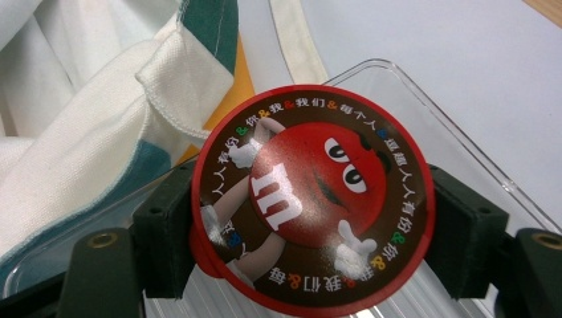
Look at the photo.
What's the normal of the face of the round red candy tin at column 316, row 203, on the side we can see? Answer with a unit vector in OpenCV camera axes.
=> x=0.02, y=-0.32, z=-0.95
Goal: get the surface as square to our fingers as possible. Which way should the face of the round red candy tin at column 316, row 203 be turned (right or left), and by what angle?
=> turn it left by 1 degree
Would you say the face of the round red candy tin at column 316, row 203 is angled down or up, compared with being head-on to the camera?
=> up
